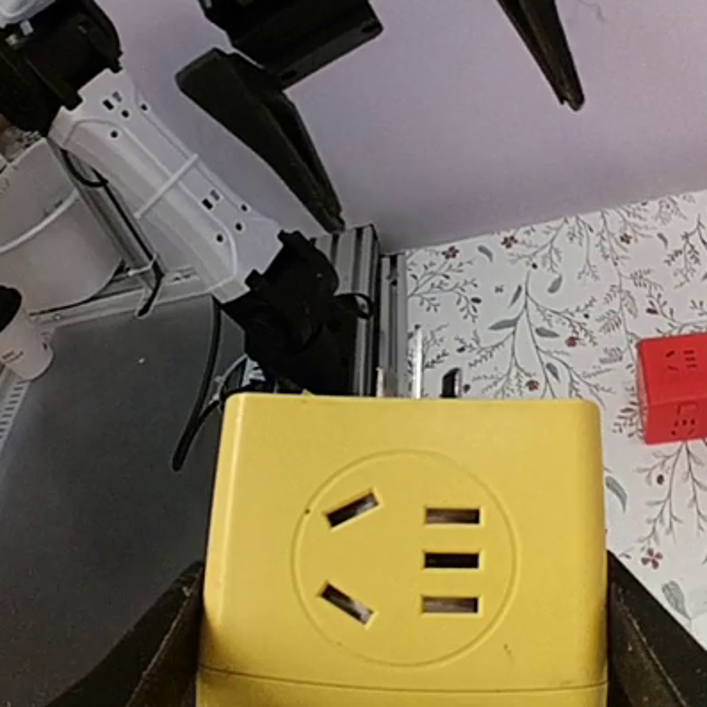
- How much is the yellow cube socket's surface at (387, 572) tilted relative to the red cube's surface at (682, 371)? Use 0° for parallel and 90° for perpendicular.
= 25°
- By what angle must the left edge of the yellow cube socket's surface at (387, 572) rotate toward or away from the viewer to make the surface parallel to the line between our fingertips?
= Turn it 2° toward the viewer
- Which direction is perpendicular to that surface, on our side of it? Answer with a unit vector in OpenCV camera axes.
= x=-0.11, y=-0.32, z=-0.94
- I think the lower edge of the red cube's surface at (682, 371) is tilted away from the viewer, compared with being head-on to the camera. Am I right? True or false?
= False
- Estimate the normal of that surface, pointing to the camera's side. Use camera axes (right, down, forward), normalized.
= x=-0.32, y=-0.62, z=-0.71
